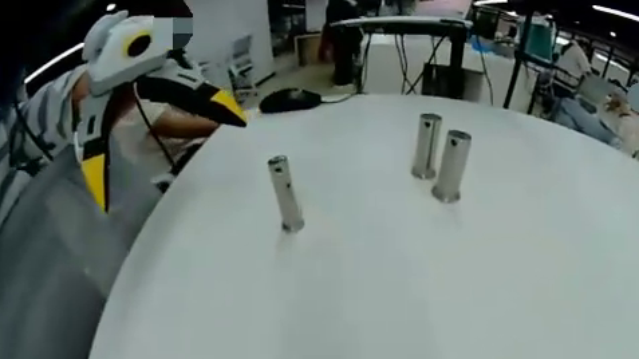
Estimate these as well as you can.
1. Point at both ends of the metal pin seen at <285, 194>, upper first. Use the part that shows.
<275, 157> and <296, 231>
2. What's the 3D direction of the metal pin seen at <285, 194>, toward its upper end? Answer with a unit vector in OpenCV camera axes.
(-0.15, -0.85, -0.51)
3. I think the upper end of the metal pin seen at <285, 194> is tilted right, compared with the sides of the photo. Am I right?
nope
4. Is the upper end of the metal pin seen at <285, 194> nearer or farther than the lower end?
nearer
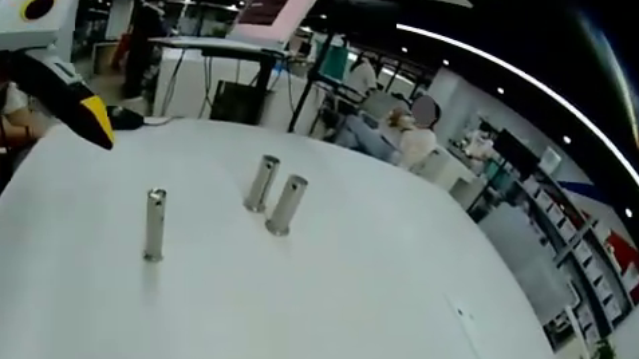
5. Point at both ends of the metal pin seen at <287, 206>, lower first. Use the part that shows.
<274, 235> and <300, 177>
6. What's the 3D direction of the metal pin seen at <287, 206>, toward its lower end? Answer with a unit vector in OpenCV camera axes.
(-0.42, 0.84, 0.36)
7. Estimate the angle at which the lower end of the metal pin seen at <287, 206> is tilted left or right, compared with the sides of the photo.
24° left
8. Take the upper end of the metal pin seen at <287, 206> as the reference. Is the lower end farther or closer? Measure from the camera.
farther
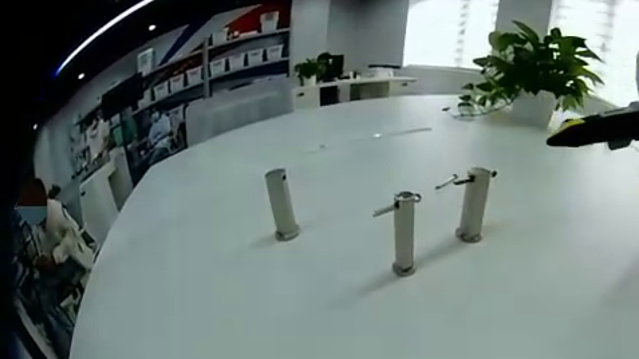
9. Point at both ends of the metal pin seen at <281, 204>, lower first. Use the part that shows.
<289, 240> and <274, 169>
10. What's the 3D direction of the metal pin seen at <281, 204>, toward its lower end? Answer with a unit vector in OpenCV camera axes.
(0.14, 0.93, 0.35)
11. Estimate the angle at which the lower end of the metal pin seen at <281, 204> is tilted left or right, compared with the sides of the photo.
12° right
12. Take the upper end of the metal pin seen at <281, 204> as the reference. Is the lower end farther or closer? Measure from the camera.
farther
